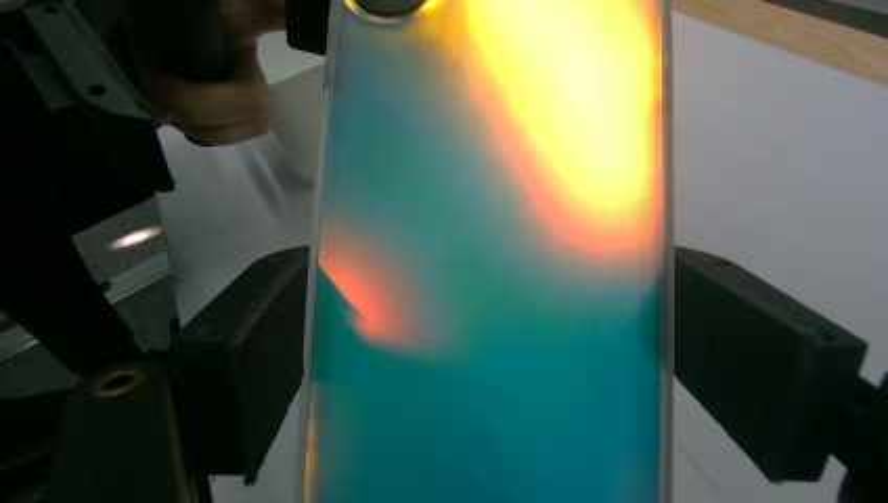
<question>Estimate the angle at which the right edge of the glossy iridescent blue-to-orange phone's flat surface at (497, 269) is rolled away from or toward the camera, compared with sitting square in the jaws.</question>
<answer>0°.</answer>
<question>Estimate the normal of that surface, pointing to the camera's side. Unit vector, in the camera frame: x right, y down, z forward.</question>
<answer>x=0.01, y=-0.08, z=-1.00</answer>
